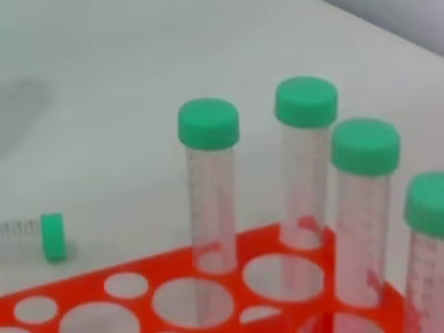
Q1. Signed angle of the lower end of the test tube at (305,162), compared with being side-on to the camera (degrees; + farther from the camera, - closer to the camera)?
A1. 40

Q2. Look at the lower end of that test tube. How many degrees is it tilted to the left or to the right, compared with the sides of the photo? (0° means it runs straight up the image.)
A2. 1 degree to the left

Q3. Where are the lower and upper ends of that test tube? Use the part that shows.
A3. (303,249) and (306,77)

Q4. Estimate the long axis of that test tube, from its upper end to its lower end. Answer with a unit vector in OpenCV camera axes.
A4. x=0.02, y=0.77, z=0.64

